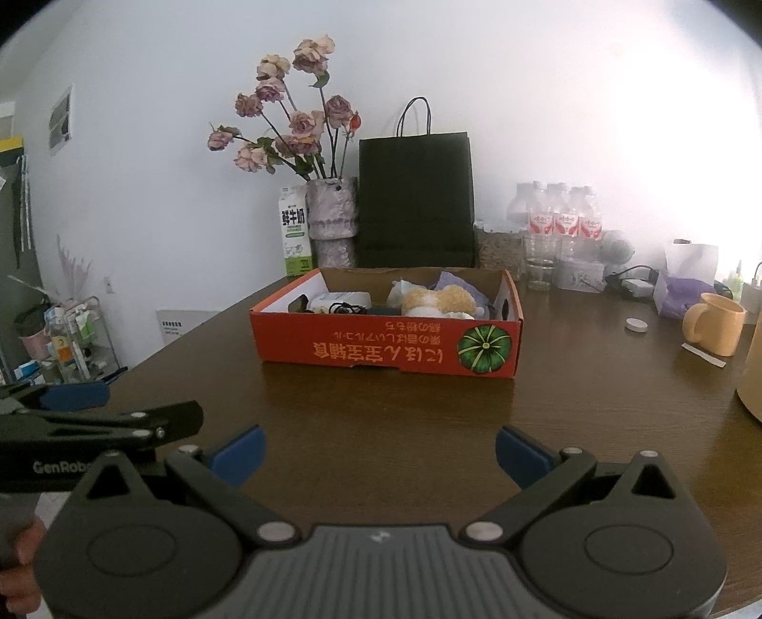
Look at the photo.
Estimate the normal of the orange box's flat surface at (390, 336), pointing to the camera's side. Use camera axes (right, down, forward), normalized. x=-0.24, y=0.39, z=-0.89
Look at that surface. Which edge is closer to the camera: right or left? The right edge
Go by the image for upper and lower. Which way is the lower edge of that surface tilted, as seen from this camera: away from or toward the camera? Away from the camera
